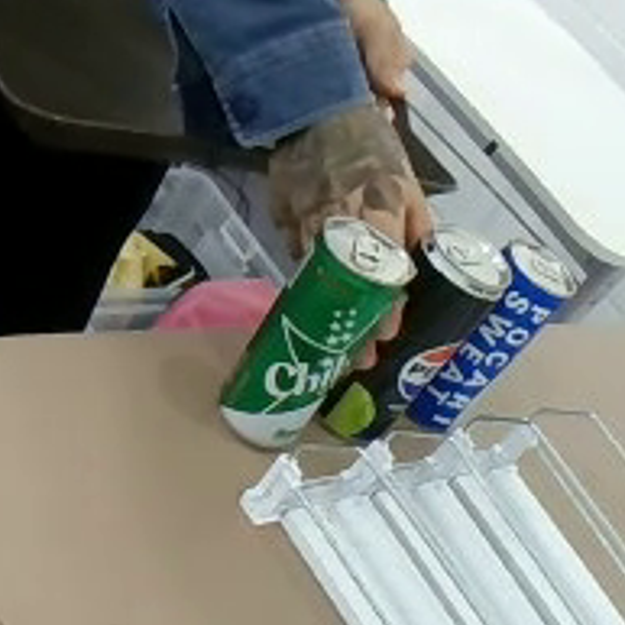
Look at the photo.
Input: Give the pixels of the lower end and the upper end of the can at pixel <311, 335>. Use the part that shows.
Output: <245, 439> and <378, 232>
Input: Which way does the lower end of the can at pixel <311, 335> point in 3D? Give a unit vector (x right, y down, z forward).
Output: (-0.46, 0.73, 0.50)
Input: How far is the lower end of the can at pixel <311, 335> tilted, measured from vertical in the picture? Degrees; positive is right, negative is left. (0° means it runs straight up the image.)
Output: -33
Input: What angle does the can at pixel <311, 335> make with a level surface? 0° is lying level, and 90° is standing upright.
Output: 86 degrees.
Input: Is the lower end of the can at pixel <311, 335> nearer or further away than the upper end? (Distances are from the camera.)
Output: Further away.
